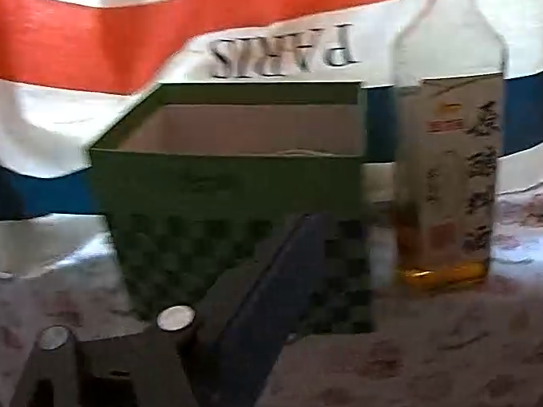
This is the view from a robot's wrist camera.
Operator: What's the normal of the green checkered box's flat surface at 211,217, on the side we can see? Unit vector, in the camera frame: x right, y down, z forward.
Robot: x=-0.17, y=0.51, z=-0.84
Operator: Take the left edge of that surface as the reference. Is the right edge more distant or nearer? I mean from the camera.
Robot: nearer
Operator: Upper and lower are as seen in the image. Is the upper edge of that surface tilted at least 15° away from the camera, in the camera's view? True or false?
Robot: false
